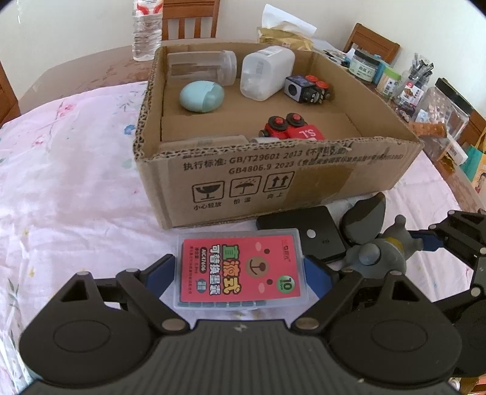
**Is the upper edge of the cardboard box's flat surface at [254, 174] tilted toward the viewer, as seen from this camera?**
Yes

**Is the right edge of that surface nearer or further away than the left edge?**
Further away

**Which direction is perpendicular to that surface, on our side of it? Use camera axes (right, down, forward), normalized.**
x=0.26, y=0.79, z=-0.56

